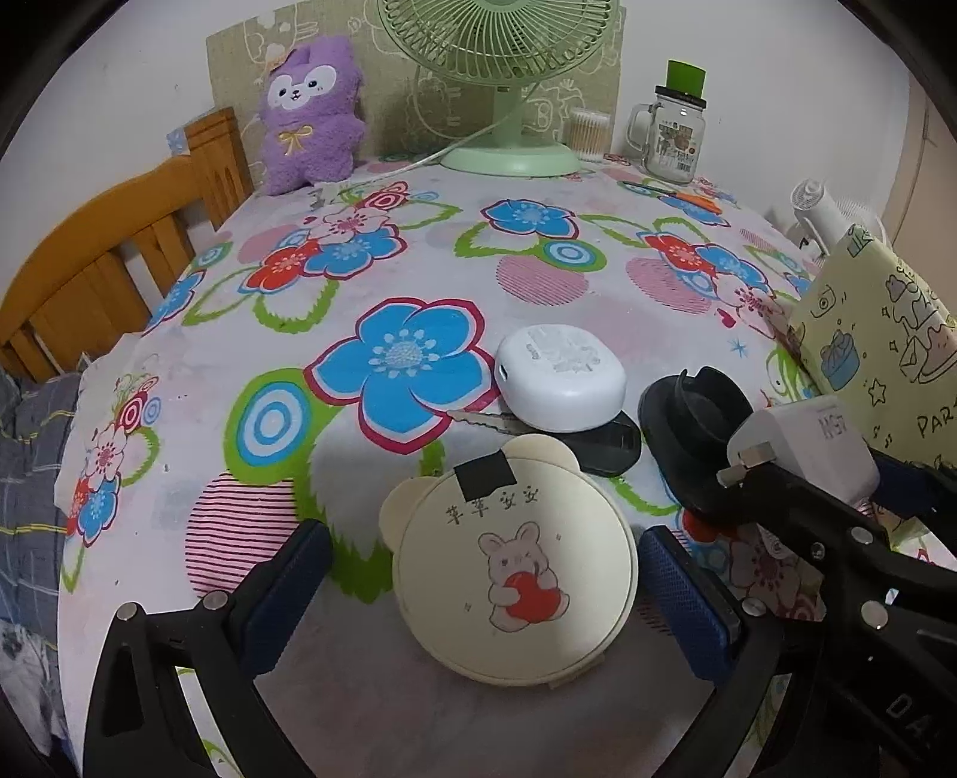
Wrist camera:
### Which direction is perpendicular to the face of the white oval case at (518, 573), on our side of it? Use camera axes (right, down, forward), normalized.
x=0.00, y=-0.63, z=-0.77

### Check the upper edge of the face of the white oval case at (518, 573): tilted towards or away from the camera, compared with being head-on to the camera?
away

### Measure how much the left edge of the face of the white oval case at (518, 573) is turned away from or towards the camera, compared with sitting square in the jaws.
0 deg

